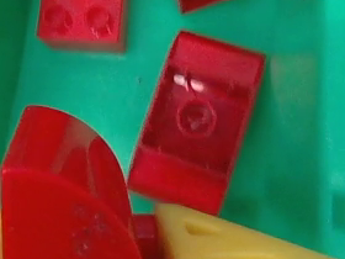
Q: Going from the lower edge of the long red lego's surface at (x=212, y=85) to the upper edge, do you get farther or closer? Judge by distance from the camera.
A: Farther
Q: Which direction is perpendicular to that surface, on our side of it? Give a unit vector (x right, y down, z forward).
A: x=-0.07, y=-0.10, z=-0.99
